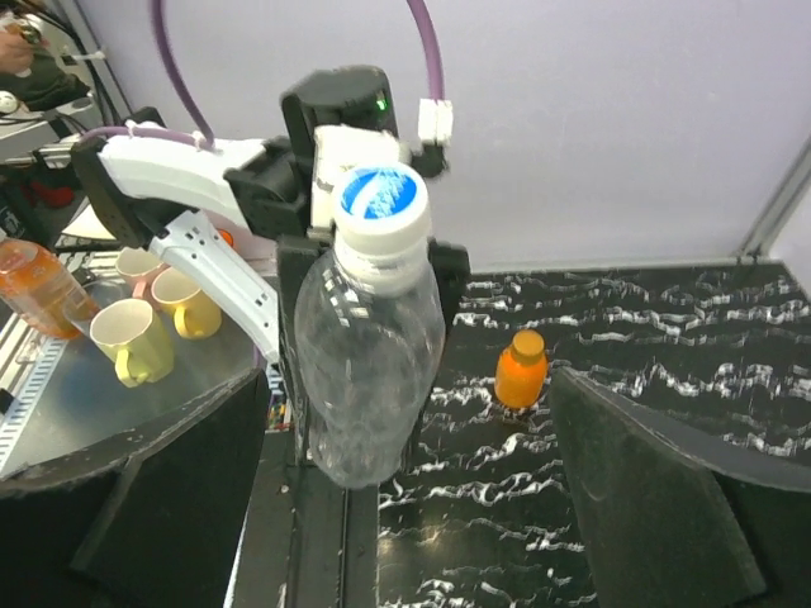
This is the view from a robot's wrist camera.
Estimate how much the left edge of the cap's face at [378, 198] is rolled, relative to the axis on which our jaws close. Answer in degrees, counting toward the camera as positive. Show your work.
Normal (right, down, forward): [-0.04, -0.49, -0.87]
Line between the fingertips: [1.00, -0.01, -0.01]
Result: -1

